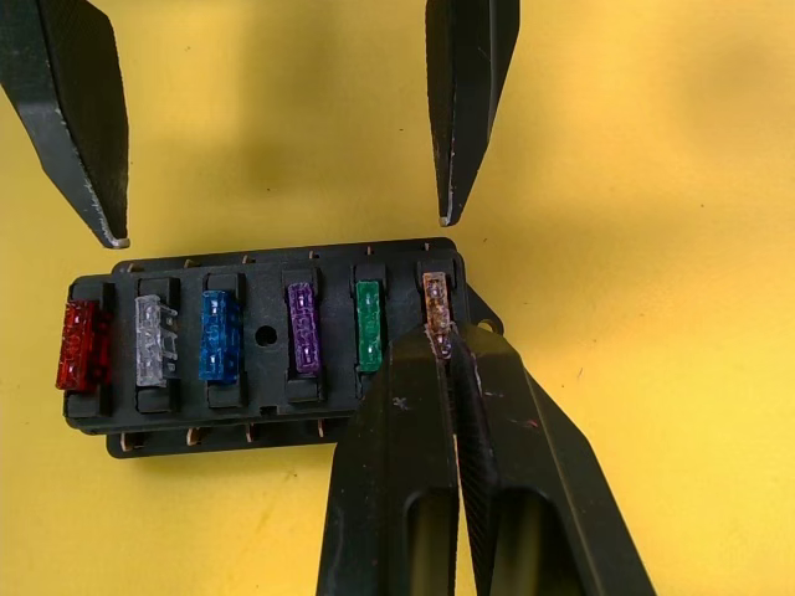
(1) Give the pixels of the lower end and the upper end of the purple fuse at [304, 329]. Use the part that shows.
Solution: [310, 375] and [299, 283]
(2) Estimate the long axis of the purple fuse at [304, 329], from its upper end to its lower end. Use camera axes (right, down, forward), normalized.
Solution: [0.16, 0.96, -0.22]
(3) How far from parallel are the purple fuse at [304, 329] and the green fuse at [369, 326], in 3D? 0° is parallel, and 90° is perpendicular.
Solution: 9 degrees
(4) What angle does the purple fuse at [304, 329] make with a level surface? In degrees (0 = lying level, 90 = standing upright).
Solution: 1 degree
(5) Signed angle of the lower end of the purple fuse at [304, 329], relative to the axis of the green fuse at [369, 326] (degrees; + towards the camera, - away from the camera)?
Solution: 6
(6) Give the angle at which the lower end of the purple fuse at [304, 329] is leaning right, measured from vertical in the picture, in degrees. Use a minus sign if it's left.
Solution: 7
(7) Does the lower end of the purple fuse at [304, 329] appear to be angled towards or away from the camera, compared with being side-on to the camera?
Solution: Towards
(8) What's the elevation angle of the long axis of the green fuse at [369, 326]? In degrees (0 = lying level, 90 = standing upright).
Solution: 3 degrees
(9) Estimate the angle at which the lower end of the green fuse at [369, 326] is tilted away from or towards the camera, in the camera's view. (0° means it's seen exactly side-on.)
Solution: Towards by 5 degrees
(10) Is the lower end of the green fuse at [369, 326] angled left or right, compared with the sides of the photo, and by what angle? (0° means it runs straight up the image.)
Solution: Right by 1 degree
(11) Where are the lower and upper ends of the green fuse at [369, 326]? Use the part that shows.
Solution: [370, 371] and [368, 281]
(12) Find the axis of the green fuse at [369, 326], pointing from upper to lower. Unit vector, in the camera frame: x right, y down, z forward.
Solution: [0.03, 0.99, -0.14]
